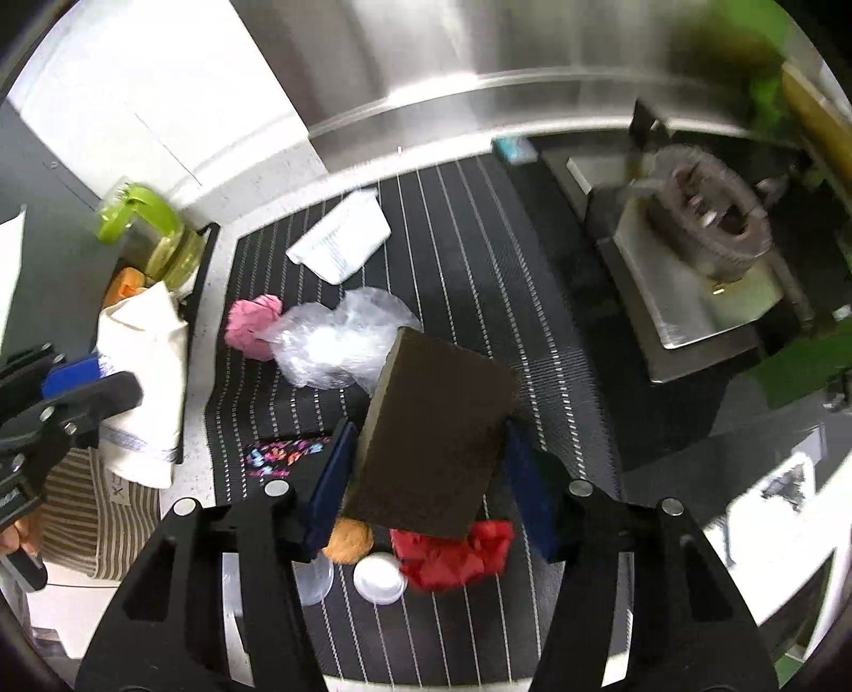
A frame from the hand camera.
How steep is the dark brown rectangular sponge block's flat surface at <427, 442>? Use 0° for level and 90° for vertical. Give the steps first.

Normal (right, down, forward): (0.24, -0.05, -0.97)
Up: (-0.23, -0.36, -0.90)
Result: 33 degrees

